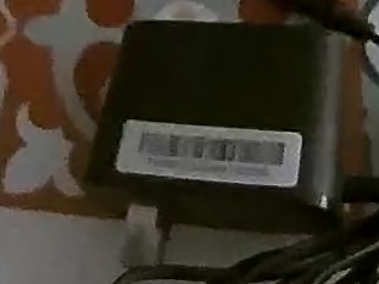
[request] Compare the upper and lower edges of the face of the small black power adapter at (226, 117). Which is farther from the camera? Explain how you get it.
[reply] Normal (right, down, forward): x=-0.20, y=-0.39, z=-0.90
Result: upper
